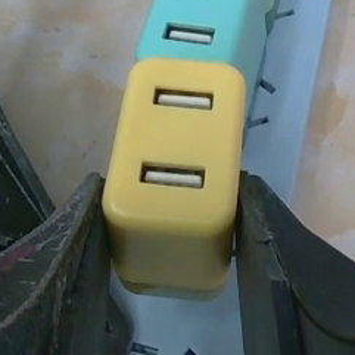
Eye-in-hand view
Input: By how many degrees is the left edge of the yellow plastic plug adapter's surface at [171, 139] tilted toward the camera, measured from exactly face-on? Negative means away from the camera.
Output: -2
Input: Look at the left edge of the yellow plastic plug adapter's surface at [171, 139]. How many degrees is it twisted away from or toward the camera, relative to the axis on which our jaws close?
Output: 0°
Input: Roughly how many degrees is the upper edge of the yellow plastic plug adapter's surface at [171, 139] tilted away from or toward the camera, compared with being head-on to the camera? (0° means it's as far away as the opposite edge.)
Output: away from the camera by 28°
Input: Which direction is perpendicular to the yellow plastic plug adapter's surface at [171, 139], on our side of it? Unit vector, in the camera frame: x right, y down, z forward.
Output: (-0.02, -0.41, -0.91)
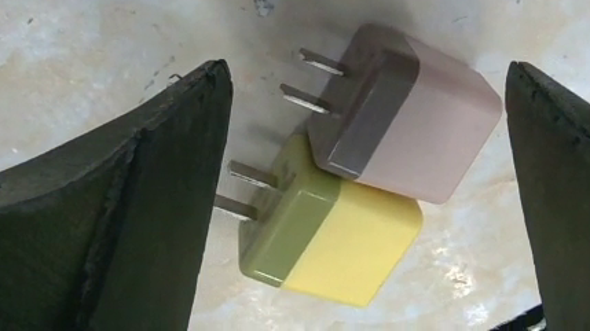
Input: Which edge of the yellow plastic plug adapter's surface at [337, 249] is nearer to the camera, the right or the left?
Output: the left edge
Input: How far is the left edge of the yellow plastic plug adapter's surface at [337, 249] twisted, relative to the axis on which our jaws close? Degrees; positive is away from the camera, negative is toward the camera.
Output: -12
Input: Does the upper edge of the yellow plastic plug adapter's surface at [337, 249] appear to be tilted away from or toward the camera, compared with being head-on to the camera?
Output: toward the camera
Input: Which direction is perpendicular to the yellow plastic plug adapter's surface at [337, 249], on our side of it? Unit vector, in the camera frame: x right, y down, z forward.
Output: (0.10, 0.57, -0.82)
